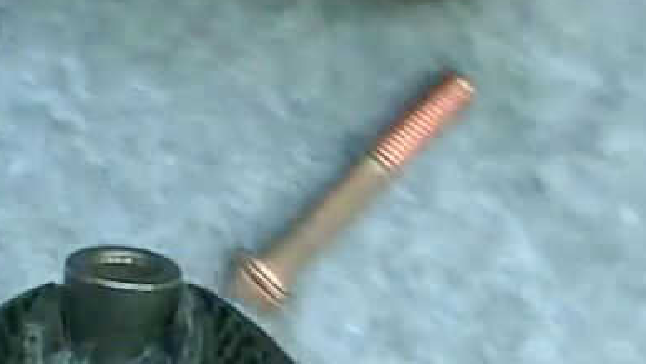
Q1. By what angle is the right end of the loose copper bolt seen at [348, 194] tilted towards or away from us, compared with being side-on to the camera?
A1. 3° away

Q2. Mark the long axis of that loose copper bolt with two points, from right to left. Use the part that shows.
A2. [467, 76] and [238, 303]

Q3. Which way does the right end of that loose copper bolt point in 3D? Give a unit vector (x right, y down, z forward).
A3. x=0.70, y=-0.72, z=0.04

